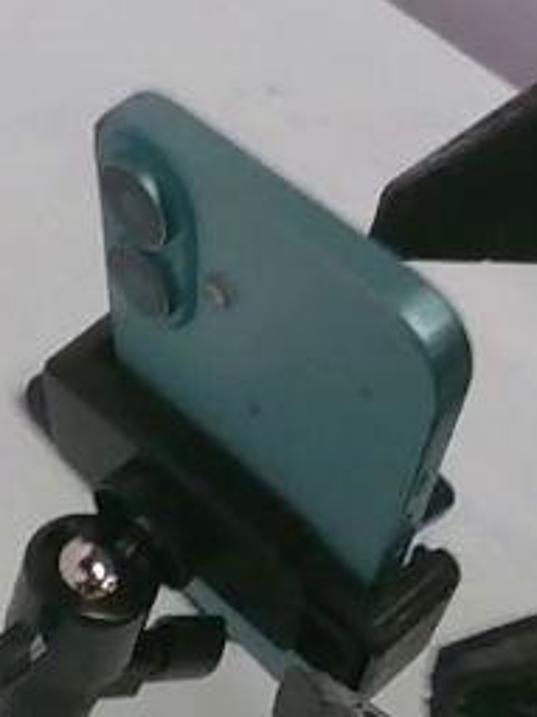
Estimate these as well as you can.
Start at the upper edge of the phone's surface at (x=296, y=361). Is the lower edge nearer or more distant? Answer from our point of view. more distant
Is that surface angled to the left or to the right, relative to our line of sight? left
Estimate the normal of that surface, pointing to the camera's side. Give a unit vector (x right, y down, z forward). x=-0.65, y=0.41, z=-0.64
